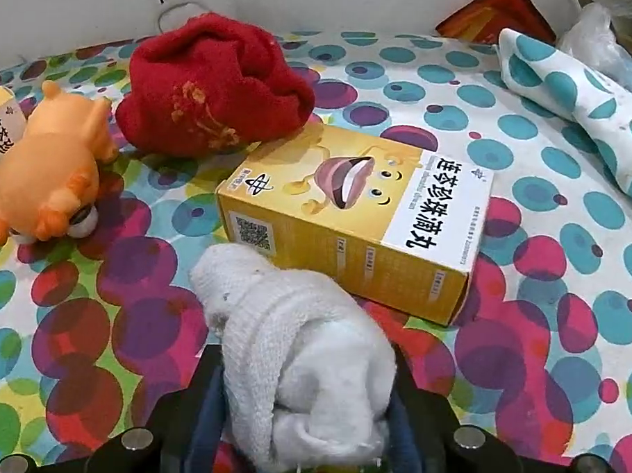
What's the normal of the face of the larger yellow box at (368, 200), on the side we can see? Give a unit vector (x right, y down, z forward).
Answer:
[-0.04, -0.65, -0.76]
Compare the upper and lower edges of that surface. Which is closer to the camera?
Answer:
The lower edge.
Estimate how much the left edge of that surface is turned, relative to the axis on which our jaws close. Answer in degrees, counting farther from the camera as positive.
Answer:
4
